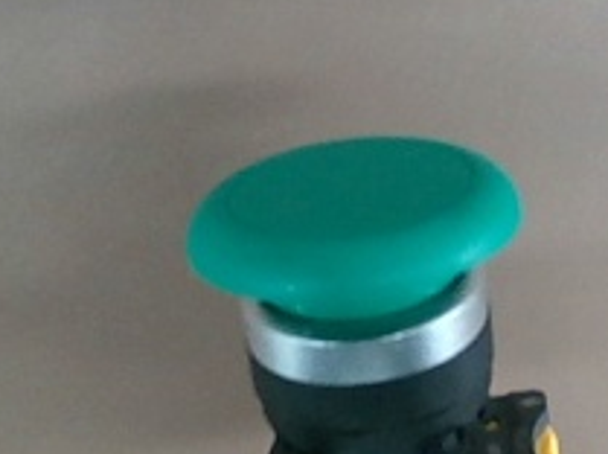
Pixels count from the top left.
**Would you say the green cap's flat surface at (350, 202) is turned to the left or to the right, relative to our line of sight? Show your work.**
Normal (right, down, forward): (-0.12, -0.86, -0.49)
Result: To the left

